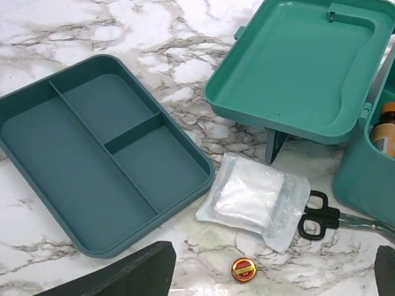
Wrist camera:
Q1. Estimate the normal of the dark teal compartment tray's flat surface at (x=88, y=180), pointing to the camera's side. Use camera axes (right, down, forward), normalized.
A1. x=-0.04, y=-0.52, z=-0.85

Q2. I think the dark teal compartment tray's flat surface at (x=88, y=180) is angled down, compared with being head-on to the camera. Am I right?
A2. no

